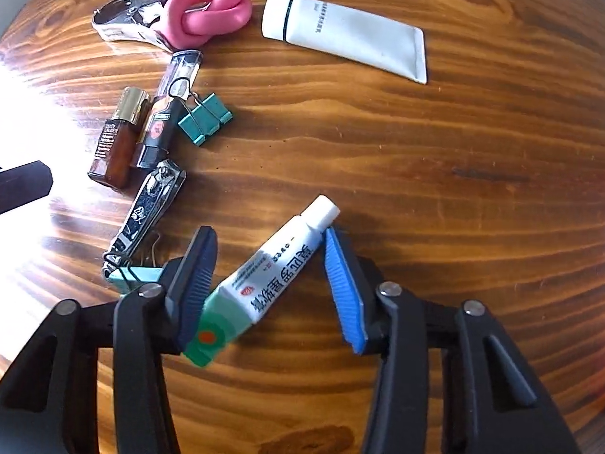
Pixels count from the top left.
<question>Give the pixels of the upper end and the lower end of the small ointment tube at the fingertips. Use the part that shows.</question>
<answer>(329, 199) and (186, 357)</answer>
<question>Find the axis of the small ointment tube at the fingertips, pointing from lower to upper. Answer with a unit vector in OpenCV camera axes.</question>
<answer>[0.60, -0.73, 0.32]</answer>
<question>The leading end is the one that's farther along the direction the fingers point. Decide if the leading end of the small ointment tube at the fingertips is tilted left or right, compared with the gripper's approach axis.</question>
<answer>Right</answer>
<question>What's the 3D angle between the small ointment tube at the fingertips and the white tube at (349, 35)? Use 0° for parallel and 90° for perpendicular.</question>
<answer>60°</answer>
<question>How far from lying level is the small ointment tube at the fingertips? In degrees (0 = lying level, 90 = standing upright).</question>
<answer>14°</answer>
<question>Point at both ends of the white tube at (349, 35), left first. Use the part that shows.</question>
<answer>(262, 15) and (433, 63)</answer>
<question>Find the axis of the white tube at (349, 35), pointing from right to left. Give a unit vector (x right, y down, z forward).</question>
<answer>[-0.97, -0.19, -0.16]</answer>
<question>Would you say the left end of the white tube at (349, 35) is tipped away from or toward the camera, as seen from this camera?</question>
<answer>Toward the camera</answer>
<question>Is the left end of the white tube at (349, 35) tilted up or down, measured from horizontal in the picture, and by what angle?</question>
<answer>16° up</answer>
